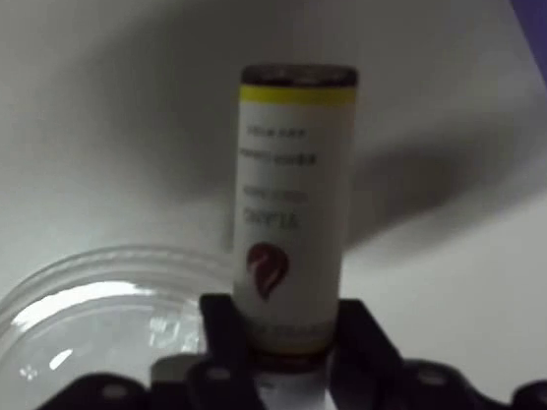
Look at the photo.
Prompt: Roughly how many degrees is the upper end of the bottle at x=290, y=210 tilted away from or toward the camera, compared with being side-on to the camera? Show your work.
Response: Ends: upper x=292, y=63; lower x=289, y=353
Axis, lower to upper (right, down, forward): [0.00, -0.98, -0.22]
Result: toward by 14 degrees

